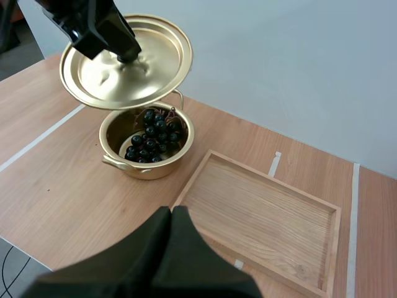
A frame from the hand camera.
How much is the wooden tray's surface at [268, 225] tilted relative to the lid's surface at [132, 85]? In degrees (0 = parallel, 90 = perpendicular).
13 deg

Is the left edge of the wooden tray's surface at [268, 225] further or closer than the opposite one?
Closer

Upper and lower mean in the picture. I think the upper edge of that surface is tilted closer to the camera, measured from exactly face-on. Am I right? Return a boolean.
False

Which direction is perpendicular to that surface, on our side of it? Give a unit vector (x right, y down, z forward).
(0.09, -0.64, -0.77)

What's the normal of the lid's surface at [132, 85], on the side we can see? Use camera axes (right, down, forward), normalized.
(0.00, -0.47, -0.89)

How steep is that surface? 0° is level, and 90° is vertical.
13 deg

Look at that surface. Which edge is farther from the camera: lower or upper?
Upper

